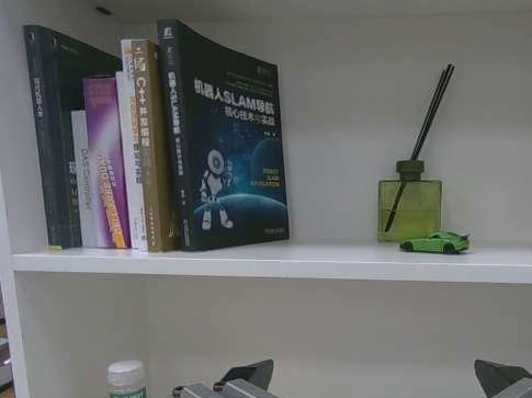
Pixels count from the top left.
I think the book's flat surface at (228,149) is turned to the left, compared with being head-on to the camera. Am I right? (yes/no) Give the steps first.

Normal (right, down, forward): (0.78, -0.09, -0.61)
Result: no

